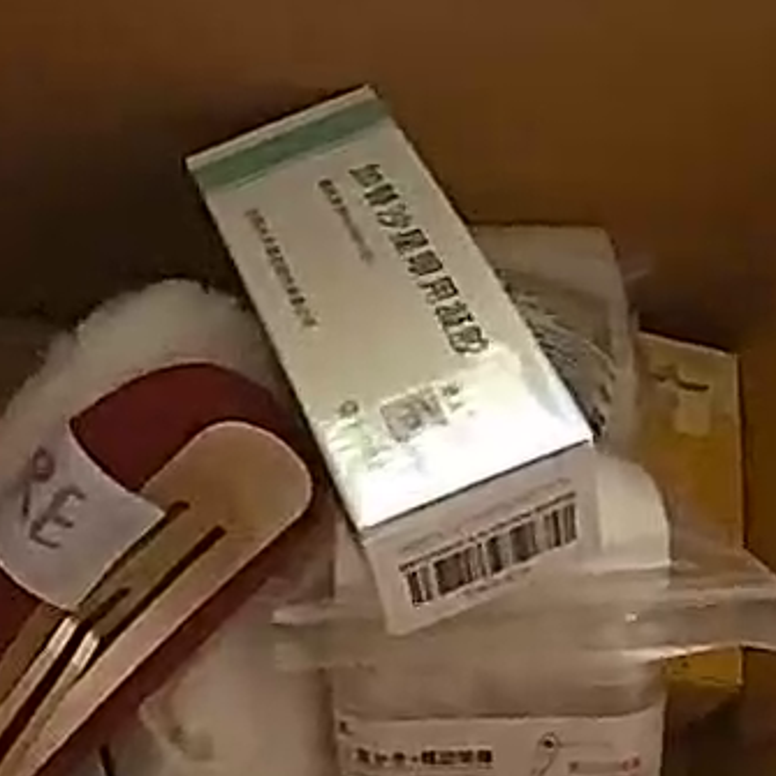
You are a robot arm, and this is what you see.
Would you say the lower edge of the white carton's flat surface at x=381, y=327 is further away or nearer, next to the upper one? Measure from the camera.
nearer
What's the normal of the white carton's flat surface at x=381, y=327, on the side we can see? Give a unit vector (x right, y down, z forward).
x=-0.15, y=-0.63, z=-0.76
